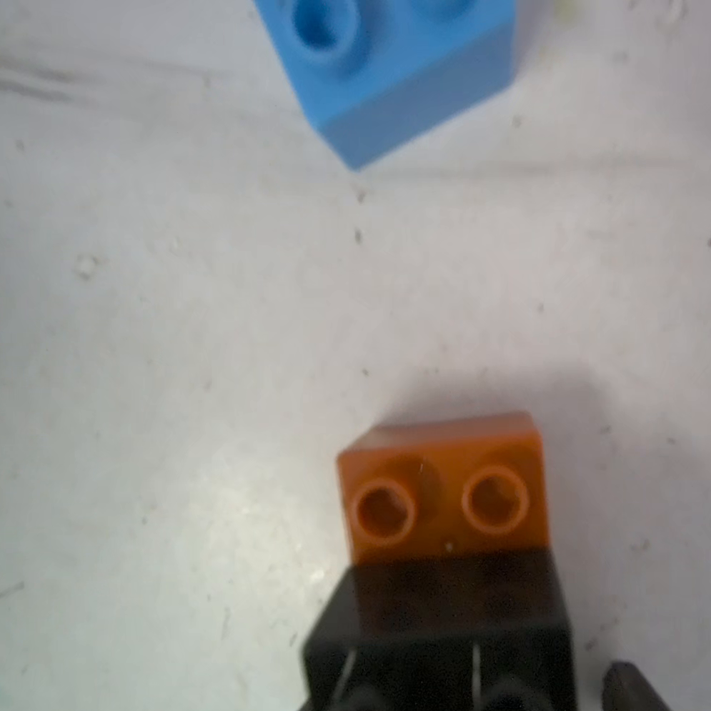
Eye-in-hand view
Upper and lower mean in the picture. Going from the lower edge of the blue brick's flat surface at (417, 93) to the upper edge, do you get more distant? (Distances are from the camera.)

nope

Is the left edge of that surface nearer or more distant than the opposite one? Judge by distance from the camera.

nearer

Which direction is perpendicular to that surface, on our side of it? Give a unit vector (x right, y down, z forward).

x=0.42, y=0.90, z=-0.08

